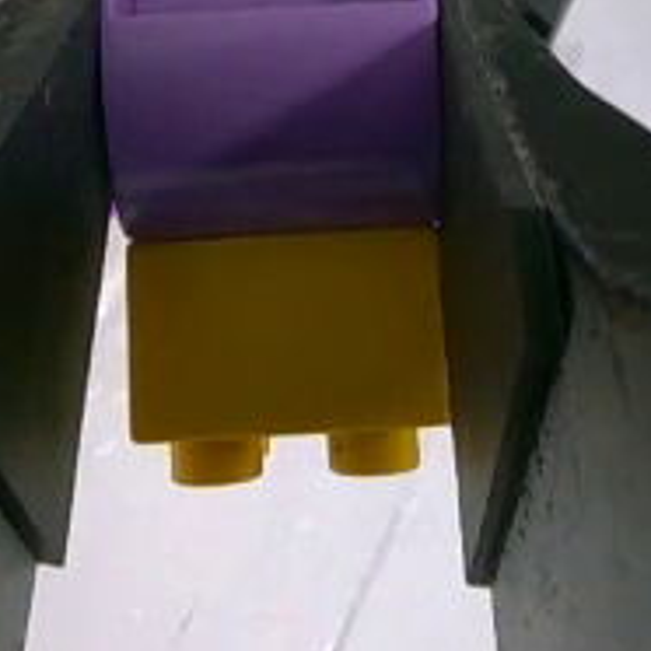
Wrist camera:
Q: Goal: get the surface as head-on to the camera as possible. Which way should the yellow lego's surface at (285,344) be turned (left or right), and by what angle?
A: turn it right by 4 degrees
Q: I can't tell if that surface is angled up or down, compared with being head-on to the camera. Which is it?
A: down
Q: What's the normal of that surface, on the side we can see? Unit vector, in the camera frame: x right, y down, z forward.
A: [-0.03, 0.18, -0.98]
